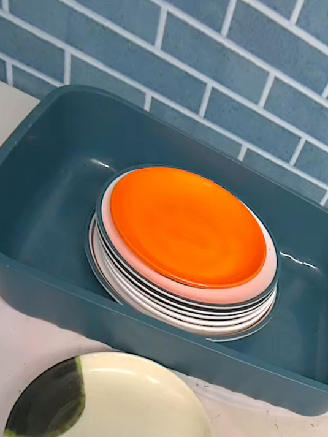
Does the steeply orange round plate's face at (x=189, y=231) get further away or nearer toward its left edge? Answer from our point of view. nearer
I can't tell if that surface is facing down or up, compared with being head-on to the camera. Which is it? up
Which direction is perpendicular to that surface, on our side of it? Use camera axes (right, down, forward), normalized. [0.22, -0.74, -0.64]
